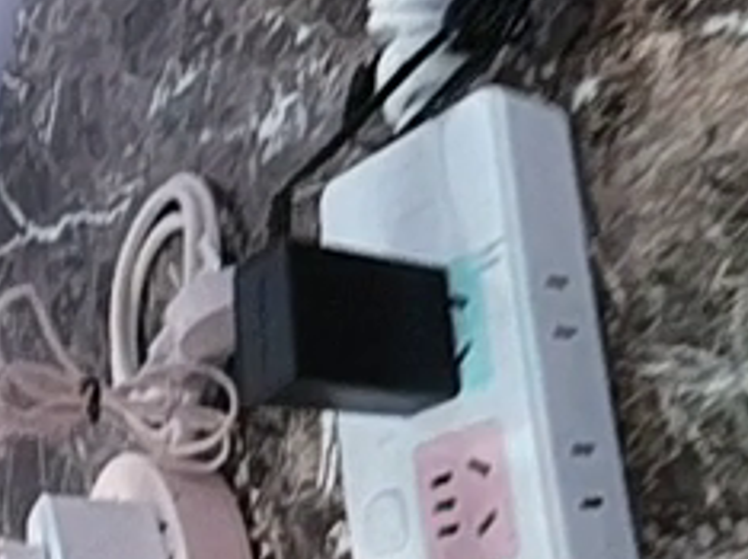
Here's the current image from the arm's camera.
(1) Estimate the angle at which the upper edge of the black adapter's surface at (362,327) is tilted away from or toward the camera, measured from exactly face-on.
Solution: 18° away from the camera
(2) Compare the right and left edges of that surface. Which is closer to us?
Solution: The left edge
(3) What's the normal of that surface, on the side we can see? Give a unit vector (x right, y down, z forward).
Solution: [0.59, -0.28, -0.75]
